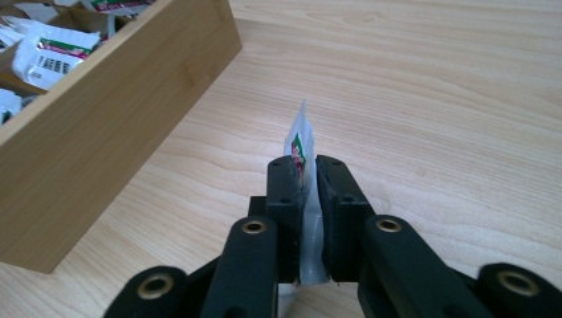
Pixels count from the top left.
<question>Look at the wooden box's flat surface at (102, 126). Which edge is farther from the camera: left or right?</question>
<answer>The right edge</answer>
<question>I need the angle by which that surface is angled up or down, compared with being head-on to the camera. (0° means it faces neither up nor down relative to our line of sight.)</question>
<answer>Down by 17 deg</answer>
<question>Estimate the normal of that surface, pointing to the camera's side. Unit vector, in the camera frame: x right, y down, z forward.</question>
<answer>[0.88, 0.31, -0.37]</answer>
